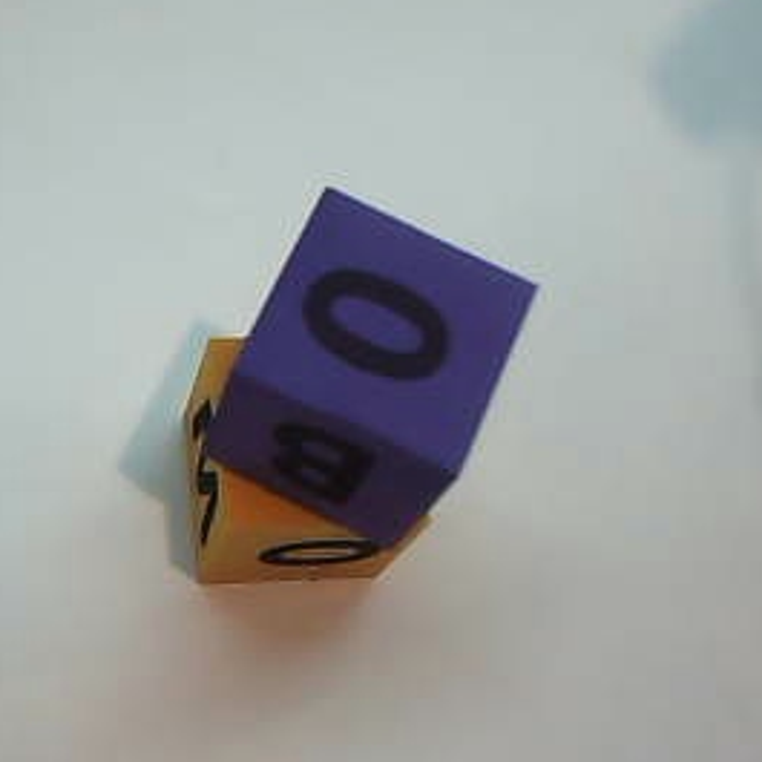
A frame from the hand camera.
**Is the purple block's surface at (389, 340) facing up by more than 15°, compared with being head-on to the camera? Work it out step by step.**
Normal (right, down, forward): [0.26, -0.40, -0.88]
Result: yes

